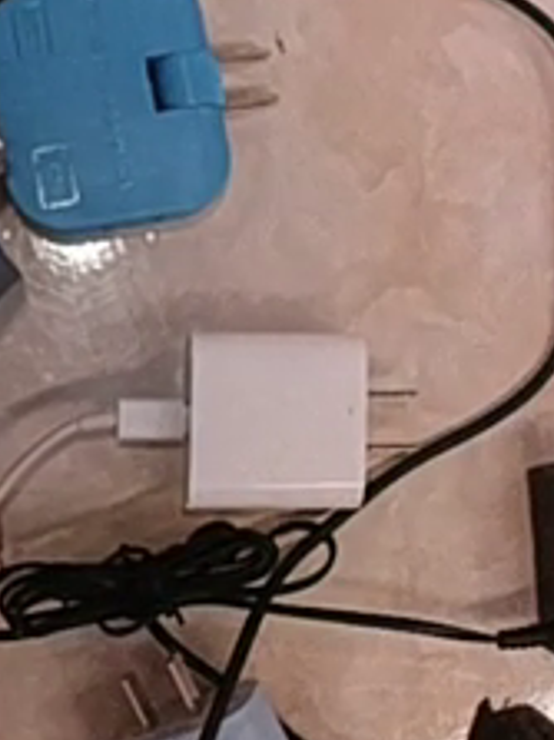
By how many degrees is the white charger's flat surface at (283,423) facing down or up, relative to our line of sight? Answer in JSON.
{"direction": "none", "degrees": 0}
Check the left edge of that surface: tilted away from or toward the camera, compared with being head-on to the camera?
Toward
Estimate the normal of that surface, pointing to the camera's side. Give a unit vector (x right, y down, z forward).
[0.14, -0.05, -0.99]
